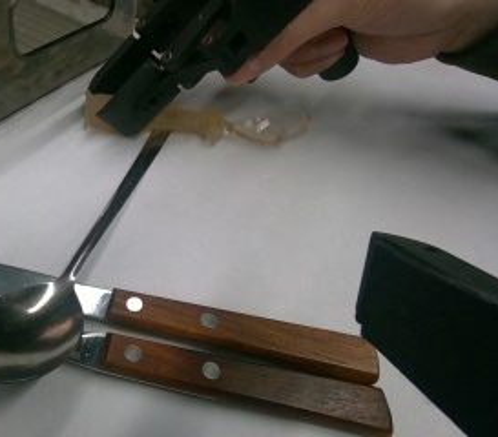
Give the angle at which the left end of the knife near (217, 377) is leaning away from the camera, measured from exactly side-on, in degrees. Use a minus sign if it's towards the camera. -15
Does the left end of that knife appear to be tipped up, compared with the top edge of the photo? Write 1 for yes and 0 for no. 1
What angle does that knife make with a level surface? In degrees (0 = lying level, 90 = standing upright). 1 degree
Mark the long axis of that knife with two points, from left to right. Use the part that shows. (74, 343) and (391, 417)
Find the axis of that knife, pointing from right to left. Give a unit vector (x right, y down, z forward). [-0.95, -0.22, -0.23]
